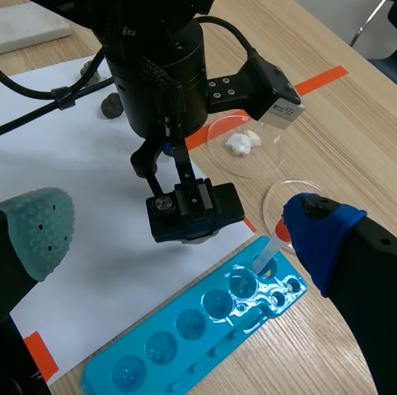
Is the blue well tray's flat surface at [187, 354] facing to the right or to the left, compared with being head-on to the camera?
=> right
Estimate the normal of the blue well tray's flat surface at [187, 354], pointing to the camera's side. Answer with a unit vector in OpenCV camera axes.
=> (0.23, -0.41, -0.88)
